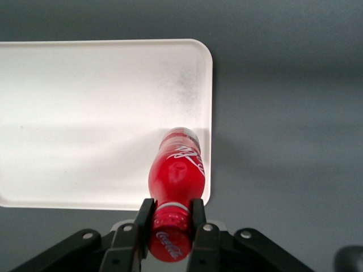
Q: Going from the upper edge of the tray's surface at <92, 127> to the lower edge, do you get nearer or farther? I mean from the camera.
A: farther
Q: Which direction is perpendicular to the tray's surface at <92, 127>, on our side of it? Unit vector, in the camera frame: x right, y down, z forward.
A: [-0.05, 0.19, -0.98]
